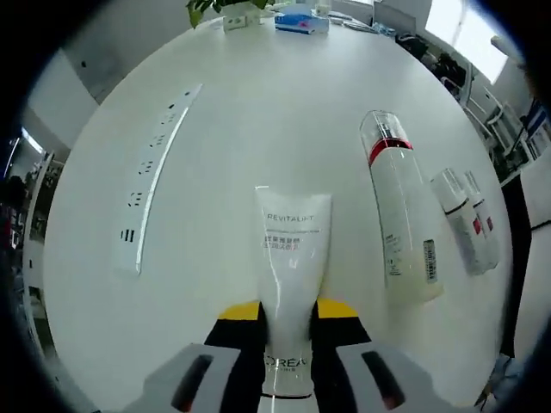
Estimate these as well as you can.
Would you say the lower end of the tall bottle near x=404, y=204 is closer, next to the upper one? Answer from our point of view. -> Yes.
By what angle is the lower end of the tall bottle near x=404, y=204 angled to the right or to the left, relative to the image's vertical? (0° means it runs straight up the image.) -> 11° to the right.
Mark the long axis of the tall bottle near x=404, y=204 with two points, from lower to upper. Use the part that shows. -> x=412, y=303 and x=374, y=110
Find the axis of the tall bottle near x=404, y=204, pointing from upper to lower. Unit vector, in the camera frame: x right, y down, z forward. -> [-0.03, 0.93, -0.36]
